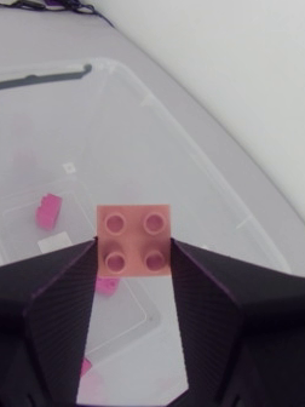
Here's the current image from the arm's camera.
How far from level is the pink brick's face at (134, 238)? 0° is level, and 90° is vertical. 29°
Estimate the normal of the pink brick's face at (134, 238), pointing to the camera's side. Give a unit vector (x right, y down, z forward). [0.06, -0.19, -0.98]
